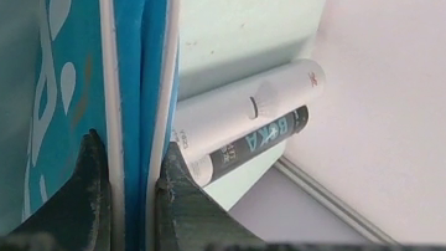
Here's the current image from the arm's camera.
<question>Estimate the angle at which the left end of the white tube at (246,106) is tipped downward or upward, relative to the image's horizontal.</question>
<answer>25° down</answer>
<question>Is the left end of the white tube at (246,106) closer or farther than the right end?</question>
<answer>closer</answer>
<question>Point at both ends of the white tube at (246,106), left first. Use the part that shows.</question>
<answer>(173,140) and (322,70)</answer>
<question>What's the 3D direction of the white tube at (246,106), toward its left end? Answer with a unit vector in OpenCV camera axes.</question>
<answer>x=-0.55, y=0.27, z=-0.79</answer>
